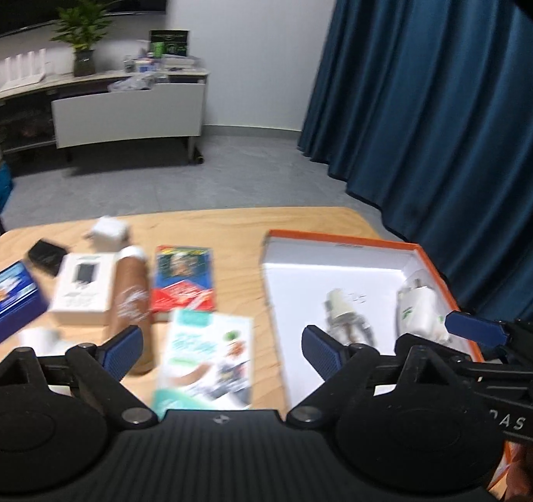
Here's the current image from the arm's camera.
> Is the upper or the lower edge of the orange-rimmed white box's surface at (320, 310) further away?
the upper edge
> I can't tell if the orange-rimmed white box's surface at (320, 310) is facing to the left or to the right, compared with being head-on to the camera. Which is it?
to the right
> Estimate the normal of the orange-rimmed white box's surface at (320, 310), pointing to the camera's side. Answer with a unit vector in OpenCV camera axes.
(0.19, -0.73, -0.66)
